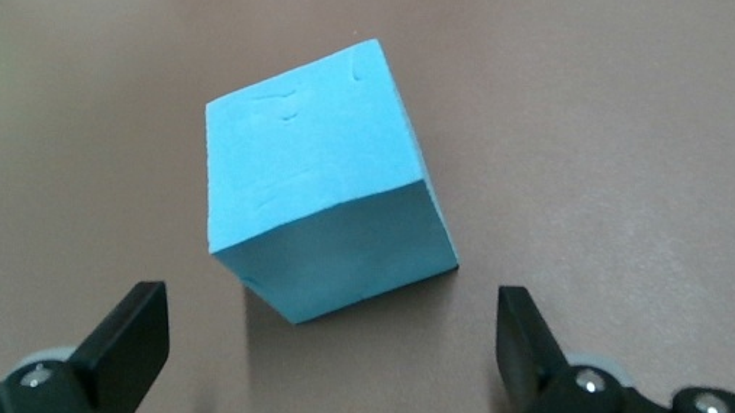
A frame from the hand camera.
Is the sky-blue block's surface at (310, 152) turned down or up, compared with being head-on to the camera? up
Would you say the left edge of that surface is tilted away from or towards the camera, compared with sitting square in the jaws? away
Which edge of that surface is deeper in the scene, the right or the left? left
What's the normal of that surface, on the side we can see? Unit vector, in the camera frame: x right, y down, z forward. x=-0.28, y=-0.46, z=-0.84
